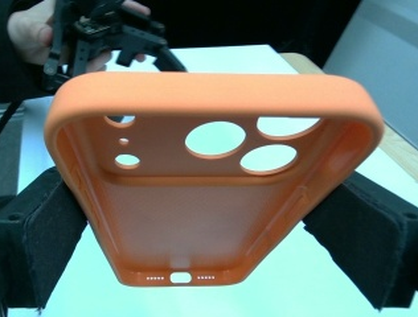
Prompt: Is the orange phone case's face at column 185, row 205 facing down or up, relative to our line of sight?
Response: Down

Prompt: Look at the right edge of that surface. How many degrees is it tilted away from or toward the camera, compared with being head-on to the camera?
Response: 5 degrees away from the camera

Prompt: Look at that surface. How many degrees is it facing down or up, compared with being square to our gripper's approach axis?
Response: 33 degrees down

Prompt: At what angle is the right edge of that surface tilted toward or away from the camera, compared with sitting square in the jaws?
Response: 1 degree away from the camera

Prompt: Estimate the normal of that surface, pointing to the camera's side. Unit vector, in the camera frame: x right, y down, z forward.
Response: (0.09, 0.77, -0.63)

